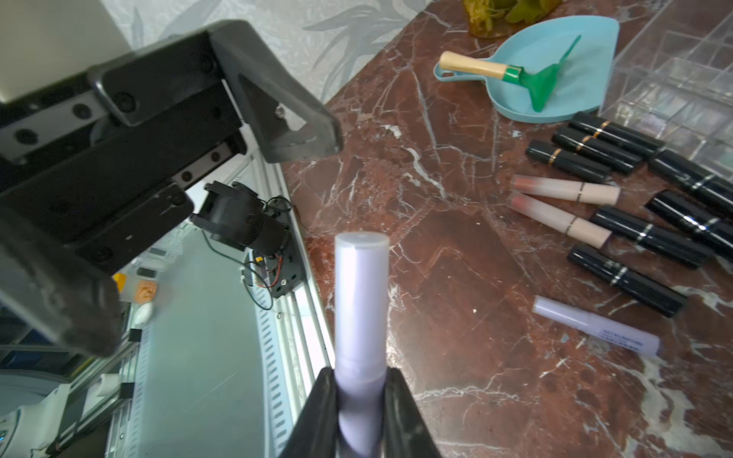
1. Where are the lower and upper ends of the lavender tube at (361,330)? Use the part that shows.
(360,457) and (362,232)
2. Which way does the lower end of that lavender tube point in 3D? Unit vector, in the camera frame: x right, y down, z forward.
(-0.01, 0.99, 0.13)
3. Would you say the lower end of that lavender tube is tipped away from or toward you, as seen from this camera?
away
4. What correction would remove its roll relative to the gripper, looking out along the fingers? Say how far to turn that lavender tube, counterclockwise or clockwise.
0 degrees
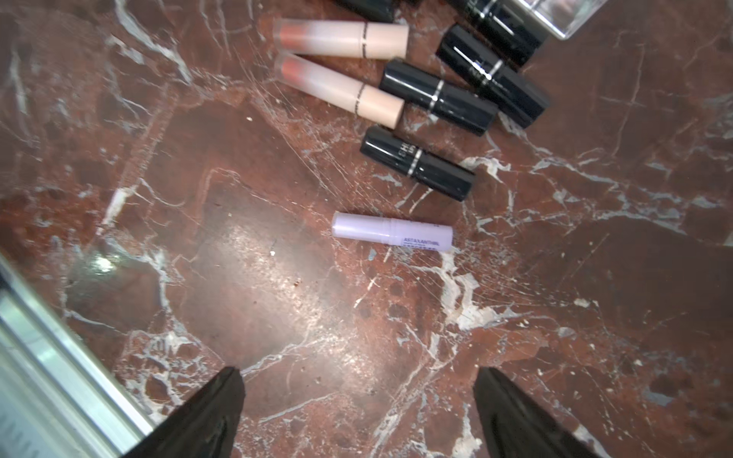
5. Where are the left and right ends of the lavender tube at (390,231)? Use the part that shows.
(331,223) and (452,240)
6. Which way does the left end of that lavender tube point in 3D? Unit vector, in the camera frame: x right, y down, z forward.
(-0.98, -0.13, 0.14)
